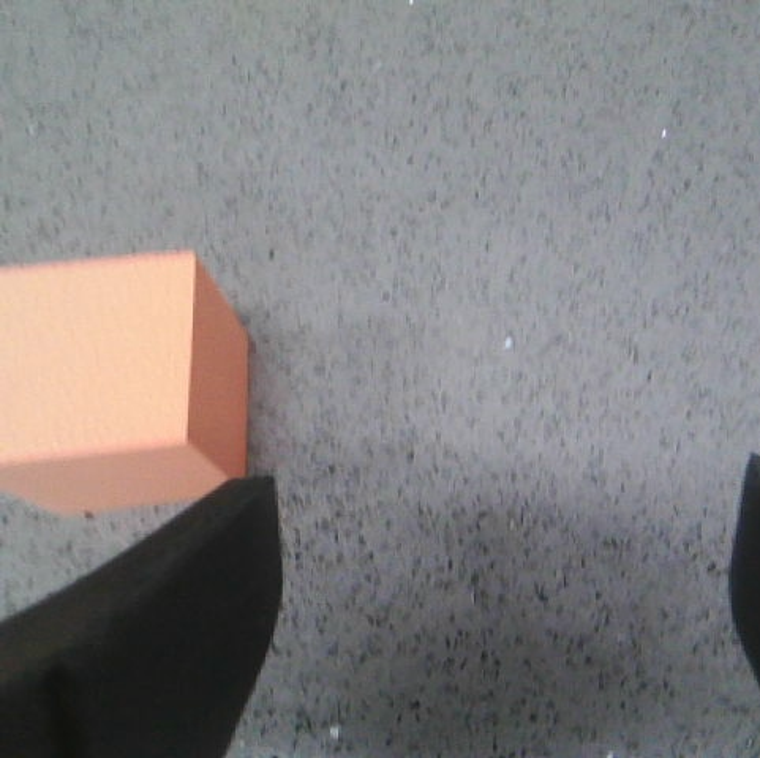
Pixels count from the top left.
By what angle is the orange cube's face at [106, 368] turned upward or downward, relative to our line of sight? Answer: Upward by 26°.
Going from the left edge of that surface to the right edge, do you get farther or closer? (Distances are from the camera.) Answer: Closer.
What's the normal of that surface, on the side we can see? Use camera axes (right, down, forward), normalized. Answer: [-0.10, -0.40, -0.91]
